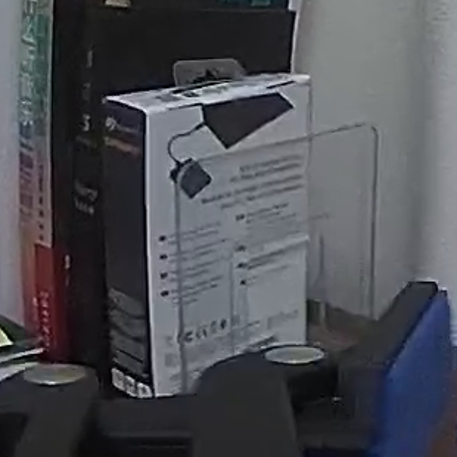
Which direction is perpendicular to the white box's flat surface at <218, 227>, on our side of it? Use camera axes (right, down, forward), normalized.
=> [0.67, 0.21, -0.71]
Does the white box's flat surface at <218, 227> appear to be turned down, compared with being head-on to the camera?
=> yes
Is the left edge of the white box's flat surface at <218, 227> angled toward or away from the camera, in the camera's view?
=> toward
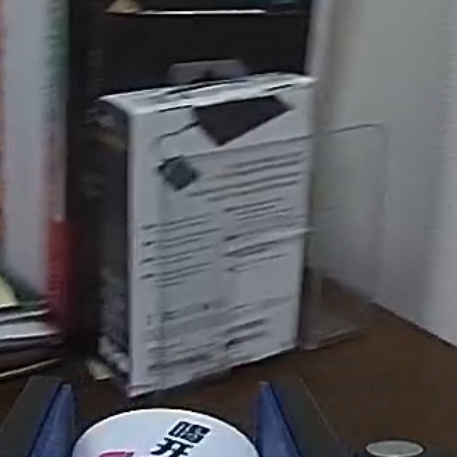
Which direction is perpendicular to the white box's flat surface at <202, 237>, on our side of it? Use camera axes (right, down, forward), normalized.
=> [0.55, 0.32, -0.77]
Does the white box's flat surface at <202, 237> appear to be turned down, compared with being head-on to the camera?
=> yes
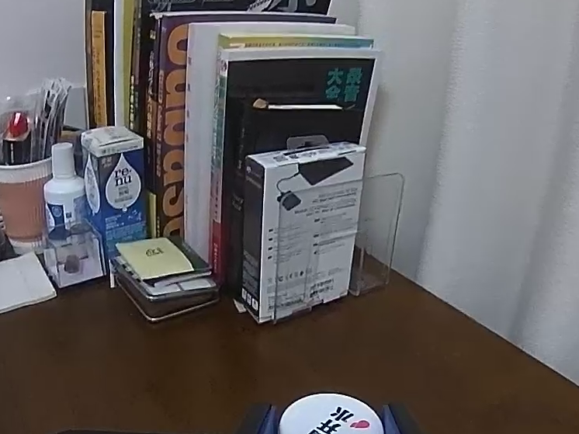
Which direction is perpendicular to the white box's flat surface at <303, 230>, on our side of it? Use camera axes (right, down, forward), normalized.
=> [0.54, 0.35, -0.76]
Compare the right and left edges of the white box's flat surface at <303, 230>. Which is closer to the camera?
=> left
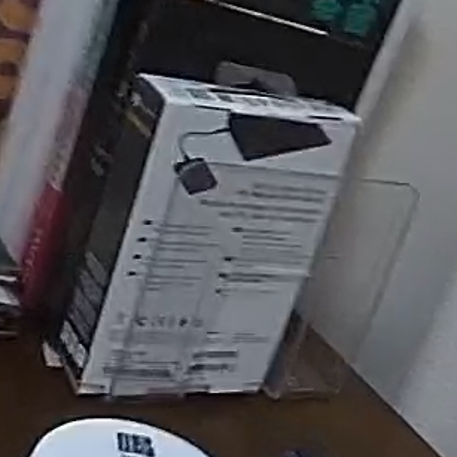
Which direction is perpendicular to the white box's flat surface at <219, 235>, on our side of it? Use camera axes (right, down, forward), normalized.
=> [0.45, 0.45, -0.77]
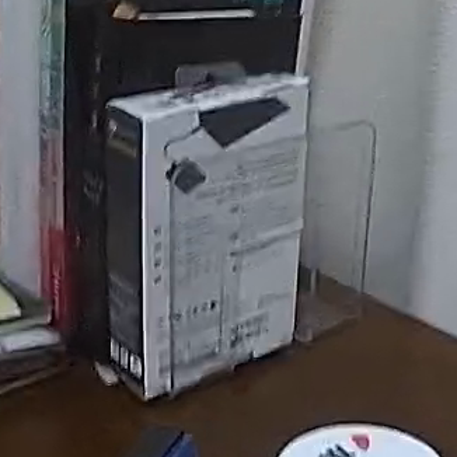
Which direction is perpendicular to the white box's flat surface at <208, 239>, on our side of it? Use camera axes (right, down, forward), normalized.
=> [0.63, 0.31, -0.71]
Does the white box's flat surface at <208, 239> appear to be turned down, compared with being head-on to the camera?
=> yes
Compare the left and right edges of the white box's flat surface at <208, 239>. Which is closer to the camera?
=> left
